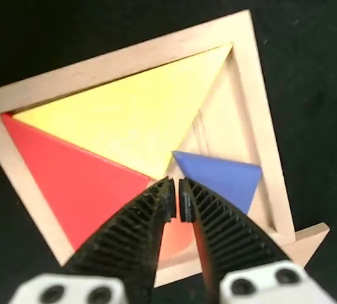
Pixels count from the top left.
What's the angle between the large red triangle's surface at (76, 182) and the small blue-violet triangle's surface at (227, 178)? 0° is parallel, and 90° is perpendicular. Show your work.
Normal (right, down, forward): [0.01, 0.32, -0.95]
Other normal: [0.02, 0.35, -0.94]
Result: 2°

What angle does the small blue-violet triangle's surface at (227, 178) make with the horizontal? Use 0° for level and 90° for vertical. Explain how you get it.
Normal (right, down, forward): [0.02, 0.35, -0.94]
Up: [0.03, 0.32, -0.95]
Result: 1°

